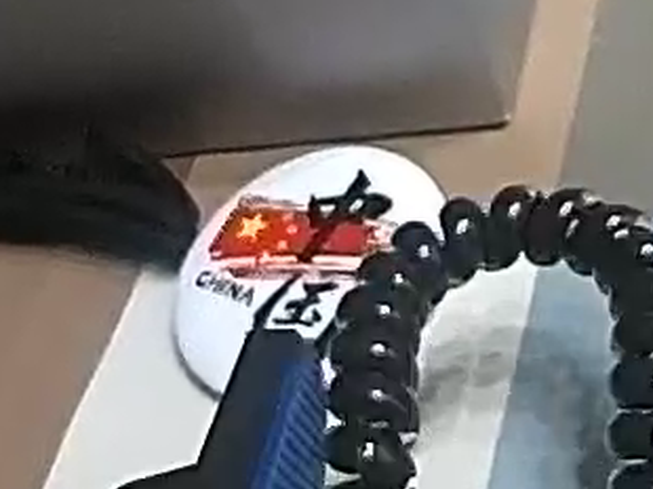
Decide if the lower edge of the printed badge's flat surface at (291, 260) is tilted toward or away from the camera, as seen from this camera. Toward the camera.
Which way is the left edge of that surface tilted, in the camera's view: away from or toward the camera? Away from the camera.
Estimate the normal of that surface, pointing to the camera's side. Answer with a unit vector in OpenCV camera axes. (-0.44, -0.58, -0.68)
